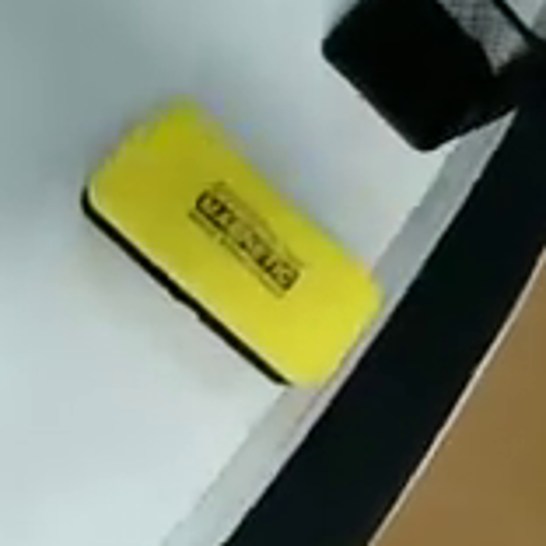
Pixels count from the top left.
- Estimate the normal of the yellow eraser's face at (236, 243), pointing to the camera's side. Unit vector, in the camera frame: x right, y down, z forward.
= x=0.38, y=-0.15, z=-0.91
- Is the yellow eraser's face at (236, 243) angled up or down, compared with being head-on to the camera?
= Up
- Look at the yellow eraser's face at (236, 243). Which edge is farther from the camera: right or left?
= Right
